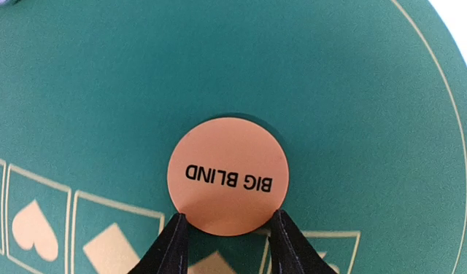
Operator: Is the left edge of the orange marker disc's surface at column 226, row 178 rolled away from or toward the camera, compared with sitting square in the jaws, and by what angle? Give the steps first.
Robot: Normal (right, down, forward): [0.06, -0.03, -1.00]
Line between the fingertips: [1.00, -0.01, 0.02]
Result: 2° toward
